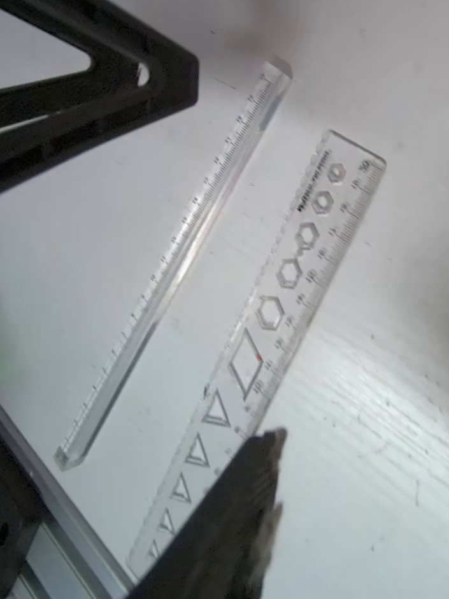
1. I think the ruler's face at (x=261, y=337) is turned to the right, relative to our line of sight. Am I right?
no
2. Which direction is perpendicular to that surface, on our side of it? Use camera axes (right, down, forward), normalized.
x=-0.64, y=0.04, z=-0.76
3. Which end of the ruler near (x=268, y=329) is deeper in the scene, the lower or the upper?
lower
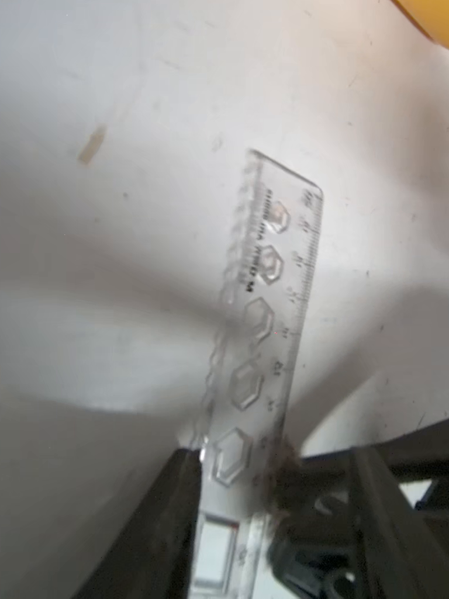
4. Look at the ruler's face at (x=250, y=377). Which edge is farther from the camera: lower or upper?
lower
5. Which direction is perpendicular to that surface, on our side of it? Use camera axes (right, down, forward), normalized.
x=0.60, y=0.19, z=-0.78
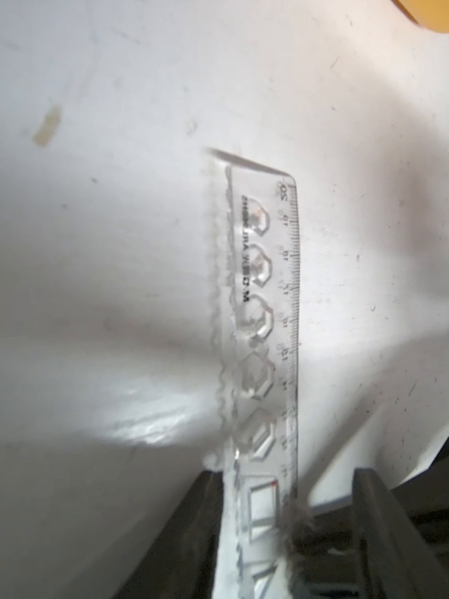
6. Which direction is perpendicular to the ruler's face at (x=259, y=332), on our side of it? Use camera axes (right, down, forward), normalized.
x=0.54, y=0.15, z=-0.83
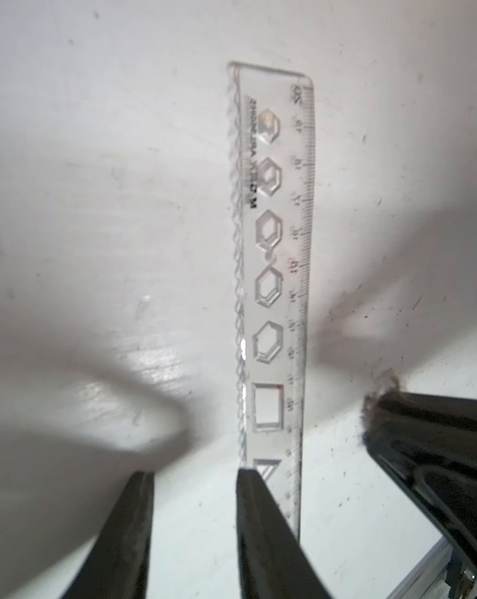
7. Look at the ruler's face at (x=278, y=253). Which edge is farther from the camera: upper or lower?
lower
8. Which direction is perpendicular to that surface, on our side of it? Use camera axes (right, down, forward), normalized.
x=0.62, y=0.25, z=-0.74
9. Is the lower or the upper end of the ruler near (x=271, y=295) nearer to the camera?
upper
